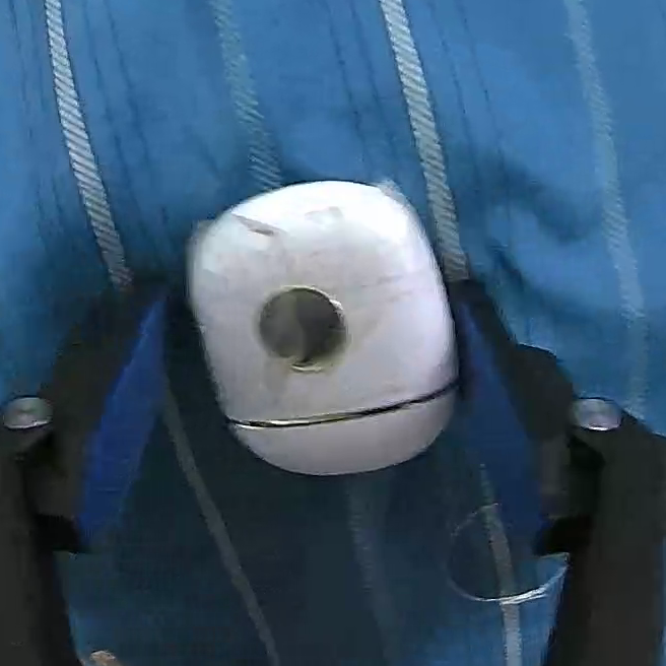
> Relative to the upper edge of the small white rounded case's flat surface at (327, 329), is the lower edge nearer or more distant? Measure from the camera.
more distant
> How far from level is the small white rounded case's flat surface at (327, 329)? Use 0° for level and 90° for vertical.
0°
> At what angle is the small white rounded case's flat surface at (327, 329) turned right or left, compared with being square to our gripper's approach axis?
left by 6°
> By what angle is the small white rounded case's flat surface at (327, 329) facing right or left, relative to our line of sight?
left by 4°
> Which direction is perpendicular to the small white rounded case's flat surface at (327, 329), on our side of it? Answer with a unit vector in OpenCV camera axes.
x=-0.05, y=0.36, z=-0.93
